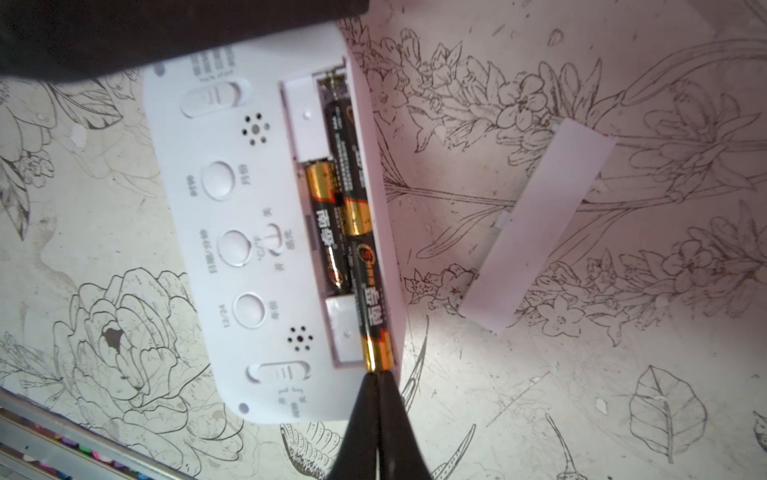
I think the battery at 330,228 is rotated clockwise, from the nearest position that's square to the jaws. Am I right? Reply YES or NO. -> NO
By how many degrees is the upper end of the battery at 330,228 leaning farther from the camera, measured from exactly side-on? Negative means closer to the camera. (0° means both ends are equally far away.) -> -6
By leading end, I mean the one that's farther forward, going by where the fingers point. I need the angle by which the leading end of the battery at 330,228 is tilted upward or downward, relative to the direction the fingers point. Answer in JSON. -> {"direction": "up", "degrees": 72}
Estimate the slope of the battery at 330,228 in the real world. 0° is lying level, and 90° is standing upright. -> 0 degrees
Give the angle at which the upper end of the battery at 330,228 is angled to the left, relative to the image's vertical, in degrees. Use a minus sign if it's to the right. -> 10
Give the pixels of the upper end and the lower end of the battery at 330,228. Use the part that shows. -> 318,161 and 341,294
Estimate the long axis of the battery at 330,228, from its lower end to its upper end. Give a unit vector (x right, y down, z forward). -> [-0.16, -0.97, -0.16]
